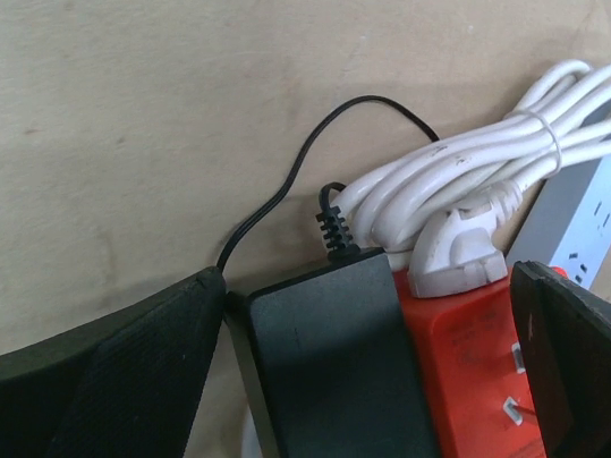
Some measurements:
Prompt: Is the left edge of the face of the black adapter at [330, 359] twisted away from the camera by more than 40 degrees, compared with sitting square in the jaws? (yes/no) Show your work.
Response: Normal (right, down, forward): x=0.26, y=-0.06, z=-0.96
Line between the fingertips: x=0.98, y=0.01, z=-0.18
Result: no

